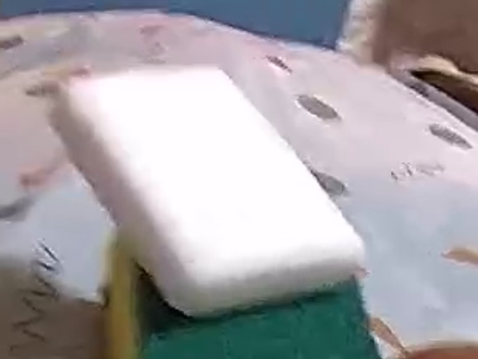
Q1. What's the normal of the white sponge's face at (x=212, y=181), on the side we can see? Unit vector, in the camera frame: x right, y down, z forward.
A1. x=0.31, y=-0.73, z=-0.61

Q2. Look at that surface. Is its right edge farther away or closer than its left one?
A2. Farther away.

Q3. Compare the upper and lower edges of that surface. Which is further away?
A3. Upper.

